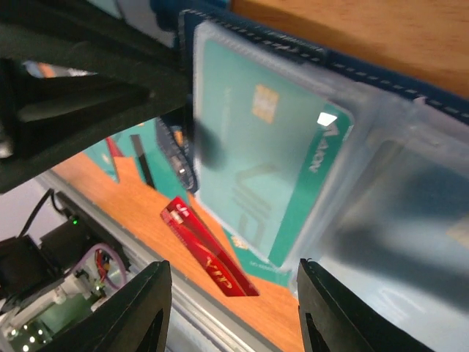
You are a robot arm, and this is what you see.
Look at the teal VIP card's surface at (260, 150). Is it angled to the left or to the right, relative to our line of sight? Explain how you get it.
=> Normal (right, down, forward): (-0.66, 0.50, -0.56)
Result: To the left.
